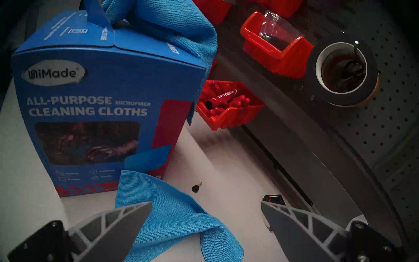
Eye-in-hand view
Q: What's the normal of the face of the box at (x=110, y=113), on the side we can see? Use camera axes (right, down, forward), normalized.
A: [0.41, 0.70, -0.58]
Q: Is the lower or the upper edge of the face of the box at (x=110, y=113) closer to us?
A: upper
